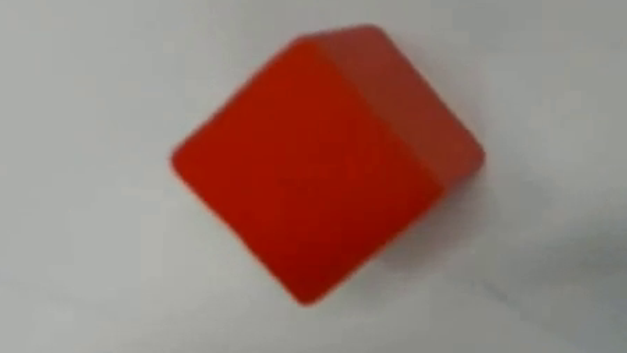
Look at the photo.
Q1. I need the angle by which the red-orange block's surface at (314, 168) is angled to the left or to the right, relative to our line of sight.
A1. left by 20°

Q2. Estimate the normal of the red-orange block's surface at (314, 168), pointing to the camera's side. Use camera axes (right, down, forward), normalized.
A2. [-0.34, 0.22, -0.92]

